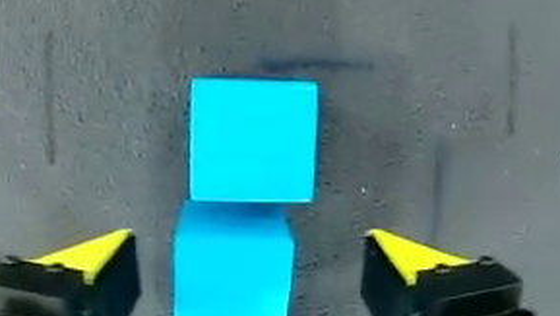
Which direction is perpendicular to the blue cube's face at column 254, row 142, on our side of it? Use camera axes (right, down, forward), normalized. (0.11, 0.20, -0.97)
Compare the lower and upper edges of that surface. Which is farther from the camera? the lower edge
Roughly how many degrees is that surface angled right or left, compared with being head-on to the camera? 3° right
